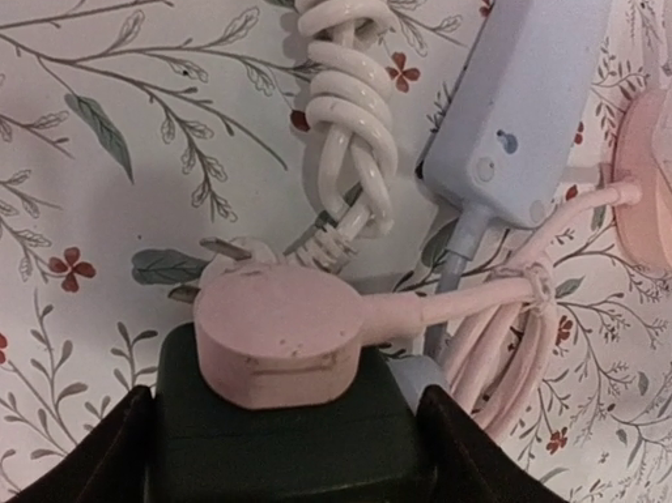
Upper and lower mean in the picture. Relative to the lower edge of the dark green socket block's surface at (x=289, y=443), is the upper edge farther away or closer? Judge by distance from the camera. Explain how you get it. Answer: Normal (right, down, forward): x=0.13, y=-0.79, z=-0.60
Result: farther away
